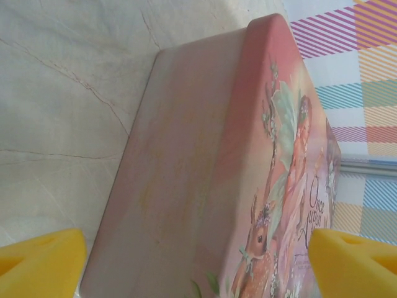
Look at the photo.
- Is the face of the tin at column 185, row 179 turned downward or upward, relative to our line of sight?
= Up
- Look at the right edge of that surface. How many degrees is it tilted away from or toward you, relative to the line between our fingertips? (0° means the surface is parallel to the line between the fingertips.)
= Toward by 36 degrees
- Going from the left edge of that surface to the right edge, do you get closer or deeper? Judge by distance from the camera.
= Closer
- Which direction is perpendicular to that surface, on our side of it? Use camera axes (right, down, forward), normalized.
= [-0.57, -0.31, -0.76]
